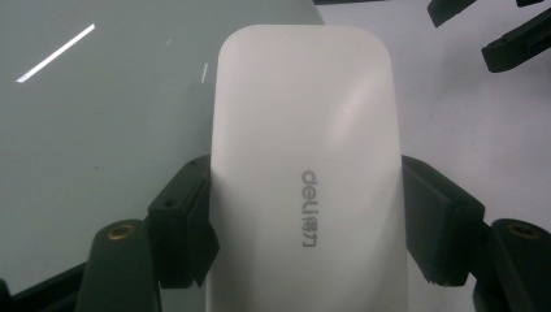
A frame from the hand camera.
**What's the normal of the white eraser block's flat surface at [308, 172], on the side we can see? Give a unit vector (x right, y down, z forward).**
x=0.00, y=-0.17, z=-0.98

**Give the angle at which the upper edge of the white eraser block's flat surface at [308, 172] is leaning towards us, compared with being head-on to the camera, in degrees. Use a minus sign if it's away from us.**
-7

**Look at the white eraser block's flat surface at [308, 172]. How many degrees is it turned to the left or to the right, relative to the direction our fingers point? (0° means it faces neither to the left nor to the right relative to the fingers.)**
0 degrees

